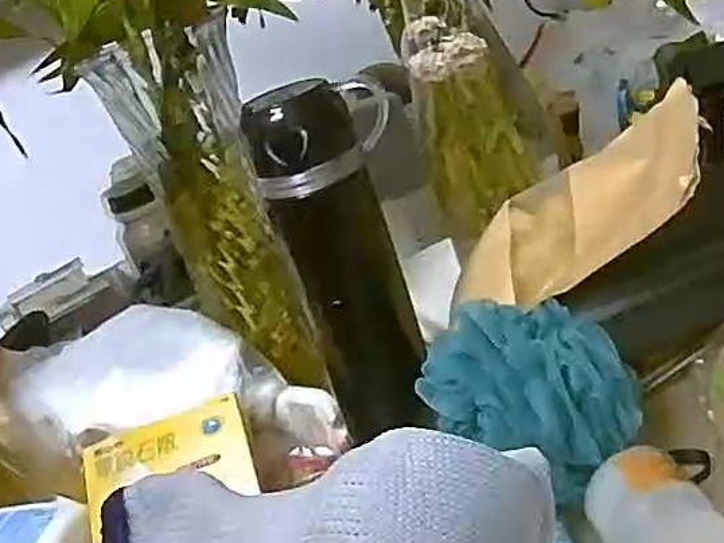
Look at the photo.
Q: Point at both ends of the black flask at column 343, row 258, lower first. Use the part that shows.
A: column 400, row 433 and column 286, row 85
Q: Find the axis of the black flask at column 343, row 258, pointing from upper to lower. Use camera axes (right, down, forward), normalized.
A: (0.28, 0.89, 0.36)
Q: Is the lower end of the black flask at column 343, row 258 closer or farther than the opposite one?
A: farther
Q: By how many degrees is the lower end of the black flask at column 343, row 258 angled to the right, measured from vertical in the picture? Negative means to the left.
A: 18
